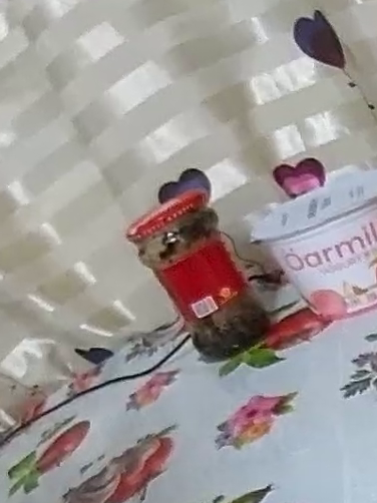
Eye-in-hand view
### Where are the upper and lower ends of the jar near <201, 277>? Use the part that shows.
<161, 204> and <242, 351>

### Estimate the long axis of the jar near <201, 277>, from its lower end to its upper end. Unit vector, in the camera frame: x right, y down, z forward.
(-0.48, -0.86, -0.19)

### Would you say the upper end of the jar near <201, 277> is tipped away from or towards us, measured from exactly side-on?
towards us

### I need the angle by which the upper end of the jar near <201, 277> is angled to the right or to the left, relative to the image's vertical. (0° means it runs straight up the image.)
29° to the left

